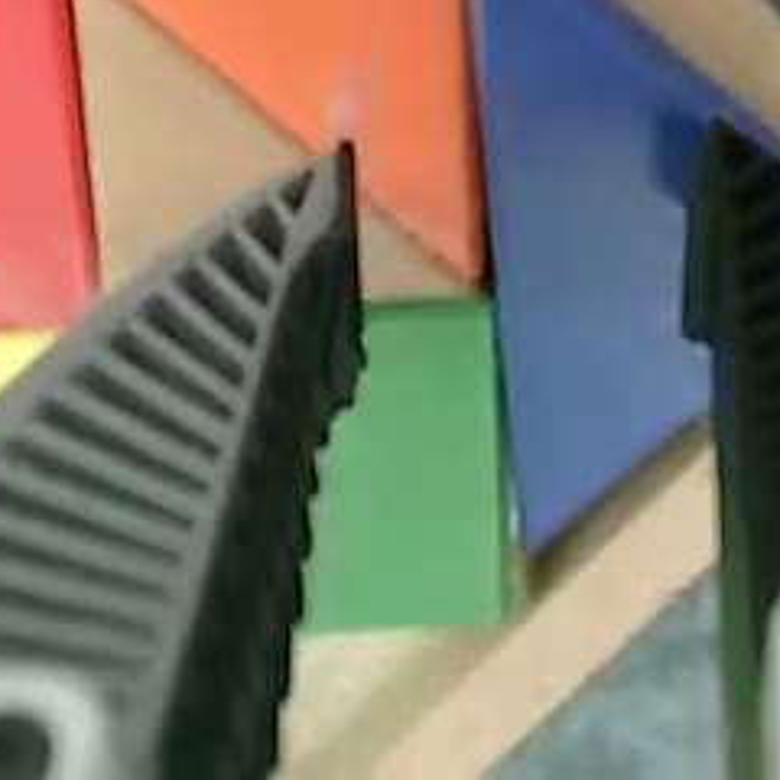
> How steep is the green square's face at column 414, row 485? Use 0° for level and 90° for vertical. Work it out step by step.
Normal (right, down, forward): [-0.07, 0.52, -0.85]
Up: [-0.05, 0.52, -0.86]
Result: 1 deg
